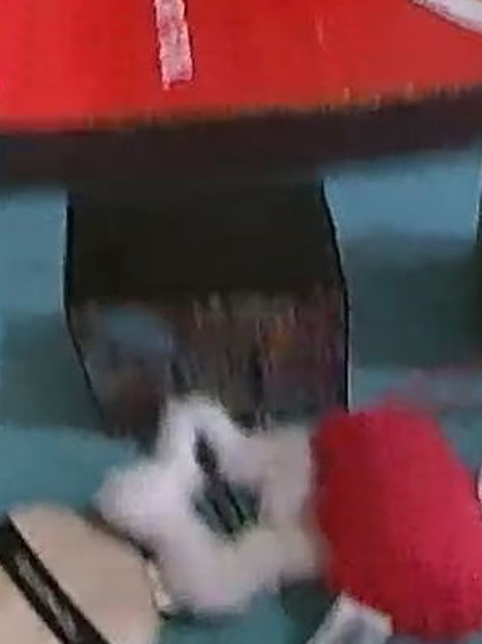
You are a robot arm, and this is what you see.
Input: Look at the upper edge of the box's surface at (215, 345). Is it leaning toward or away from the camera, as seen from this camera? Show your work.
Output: Normal (right, down, forward): x=0.10, y=0.77, z=-0.63
Result: Toward the camera.
